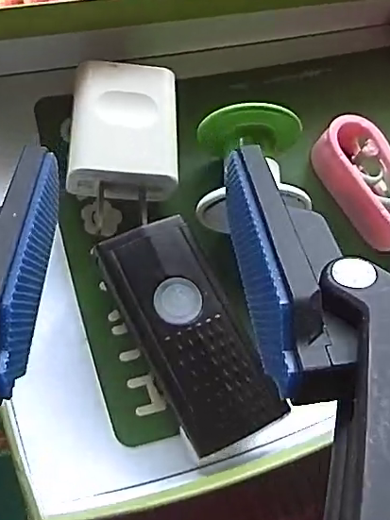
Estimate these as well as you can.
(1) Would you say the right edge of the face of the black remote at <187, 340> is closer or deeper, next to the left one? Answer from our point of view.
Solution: Deeper.
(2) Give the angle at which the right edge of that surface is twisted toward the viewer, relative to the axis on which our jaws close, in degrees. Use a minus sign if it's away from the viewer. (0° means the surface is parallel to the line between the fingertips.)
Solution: -10
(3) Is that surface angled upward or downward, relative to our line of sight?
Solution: Up.
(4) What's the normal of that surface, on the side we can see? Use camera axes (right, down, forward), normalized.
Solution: (0.27, -0.33, -0.91)
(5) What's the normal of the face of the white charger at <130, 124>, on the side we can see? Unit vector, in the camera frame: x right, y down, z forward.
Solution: (0.24, -0.27, -0.93)
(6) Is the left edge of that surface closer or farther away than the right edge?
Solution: Closer.
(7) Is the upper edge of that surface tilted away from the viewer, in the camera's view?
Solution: Yes.
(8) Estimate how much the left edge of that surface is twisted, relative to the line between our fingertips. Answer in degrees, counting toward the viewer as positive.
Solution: 8
